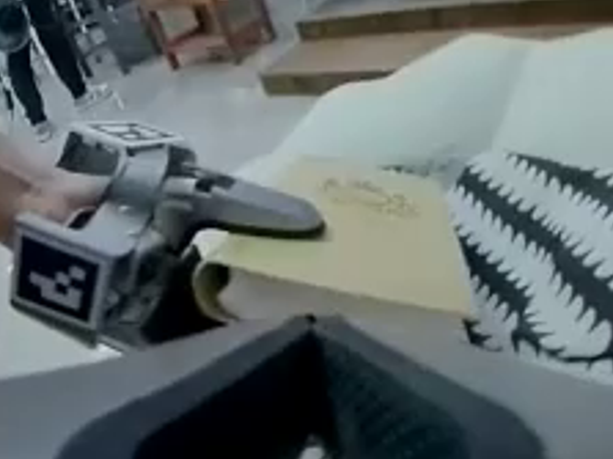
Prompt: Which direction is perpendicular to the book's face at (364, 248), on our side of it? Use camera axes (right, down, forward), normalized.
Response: x=0.15, y=-0.87, z=-0.48

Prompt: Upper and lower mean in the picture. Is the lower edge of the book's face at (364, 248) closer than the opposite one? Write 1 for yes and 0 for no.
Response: 1

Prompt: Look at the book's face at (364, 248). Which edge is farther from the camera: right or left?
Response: right

